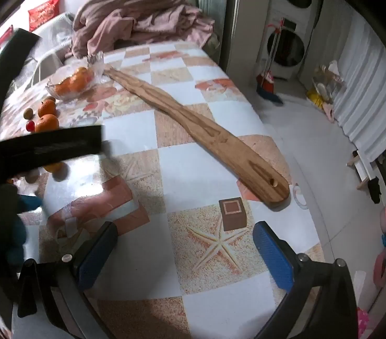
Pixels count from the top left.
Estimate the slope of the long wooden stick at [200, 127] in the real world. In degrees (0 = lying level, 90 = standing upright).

1°

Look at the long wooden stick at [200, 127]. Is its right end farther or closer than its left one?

closer

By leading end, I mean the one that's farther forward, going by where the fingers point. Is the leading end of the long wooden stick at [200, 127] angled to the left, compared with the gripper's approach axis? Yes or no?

yes

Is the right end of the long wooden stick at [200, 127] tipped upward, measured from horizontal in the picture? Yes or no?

no

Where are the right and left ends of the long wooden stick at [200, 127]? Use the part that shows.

[285, 200] and [105, 70]

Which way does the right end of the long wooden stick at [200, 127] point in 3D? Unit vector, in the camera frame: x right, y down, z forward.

(0.69, 0.63, -0.36)

